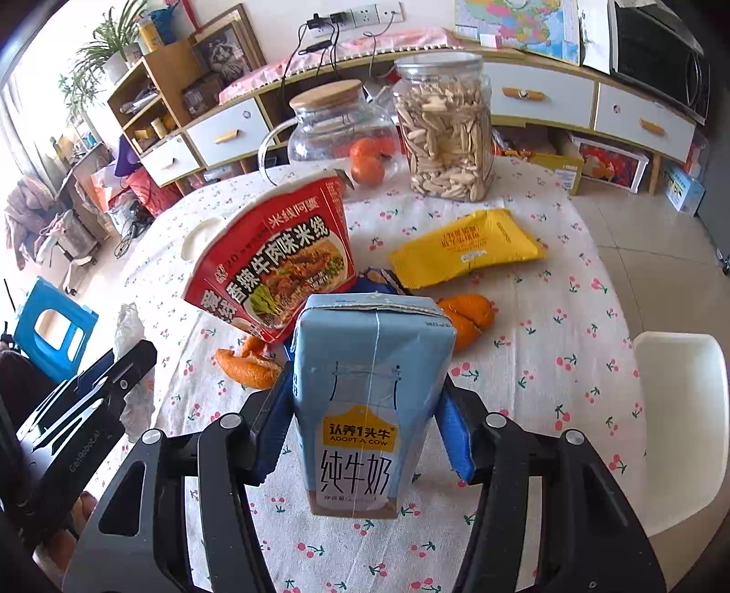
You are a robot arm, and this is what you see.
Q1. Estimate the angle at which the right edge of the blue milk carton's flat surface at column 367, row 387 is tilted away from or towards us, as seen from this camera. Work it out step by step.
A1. Normal (right, down, forward): [0.02, 0.24, -0.97]
Result: 2 degrees away from us.

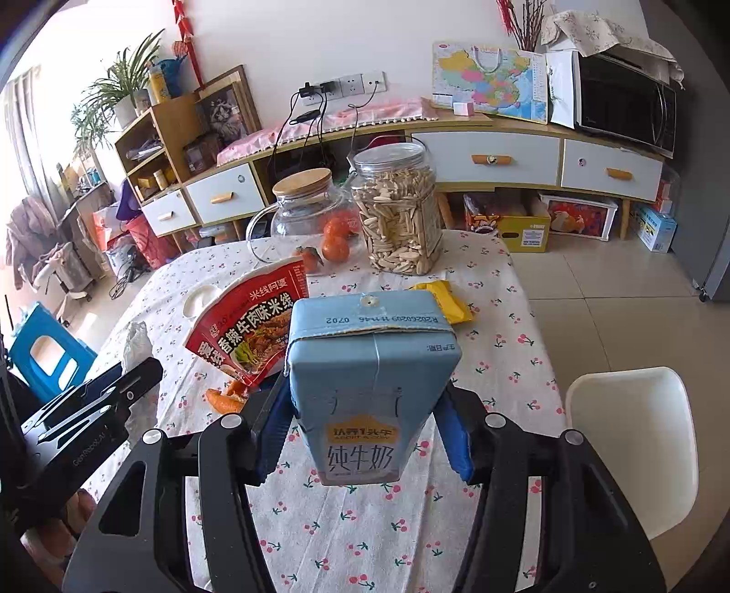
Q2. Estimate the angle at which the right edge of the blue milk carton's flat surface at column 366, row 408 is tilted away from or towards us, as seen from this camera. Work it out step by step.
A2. Normal (right, down, forward): [0.06, 0.52, -0.85]
Result: 6 degrees away from us.

